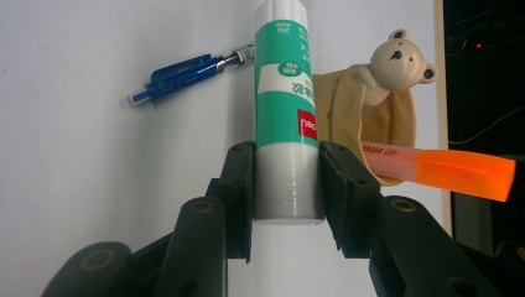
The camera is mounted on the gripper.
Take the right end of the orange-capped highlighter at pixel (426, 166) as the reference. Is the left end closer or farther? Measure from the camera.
farther
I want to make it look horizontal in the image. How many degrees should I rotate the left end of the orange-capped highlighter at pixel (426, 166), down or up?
turn it down by 10°
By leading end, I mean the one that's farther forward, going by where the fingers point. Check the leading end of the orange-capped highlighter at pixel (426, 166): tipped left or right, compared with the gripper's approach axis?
left
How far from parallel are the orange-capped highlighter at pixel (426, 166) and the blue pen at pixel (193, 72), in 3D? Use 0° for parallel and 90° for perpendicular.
89°
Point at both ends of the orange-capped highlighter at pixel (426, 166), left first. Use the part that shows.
(359, 155) and (512, 182)
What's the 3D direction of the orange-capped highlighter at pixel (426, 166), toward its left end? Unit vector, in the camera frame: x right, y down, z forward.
[-0.66, -0.15, 0.74]
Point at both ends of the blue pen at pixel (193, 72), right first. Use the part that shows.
(255, 49) and (126, 97)
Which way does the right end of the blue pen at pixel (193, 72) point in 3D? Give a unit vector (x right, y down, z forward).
[0.71, -0.46, 0.53]
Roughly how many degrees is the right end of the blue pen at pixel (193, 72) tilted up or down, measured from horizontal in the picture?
up by 20°
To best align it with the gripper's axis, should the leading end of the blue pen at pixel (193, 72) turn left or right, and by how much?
turn it left by 48°
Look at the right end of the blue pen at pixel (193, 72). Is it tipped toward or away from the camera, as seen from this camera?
away
